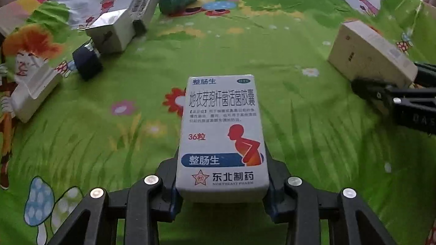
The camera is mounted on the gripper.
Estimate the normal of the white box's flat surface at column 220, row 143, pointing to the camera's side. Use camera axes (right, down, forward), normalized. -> x=-0.06, y=-0.48, z=-0.87
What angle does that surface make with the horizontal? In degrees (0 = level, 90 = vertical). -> 4 degrees.
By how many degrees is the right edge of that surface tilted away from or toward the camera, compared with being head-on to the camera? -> 3 degrees toward the camera.
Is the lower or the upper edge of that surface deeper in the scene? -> The upper edge.
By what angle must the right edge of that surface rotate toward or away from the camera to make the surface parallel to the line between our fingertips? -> Turn it 3 degrees away from the camera.
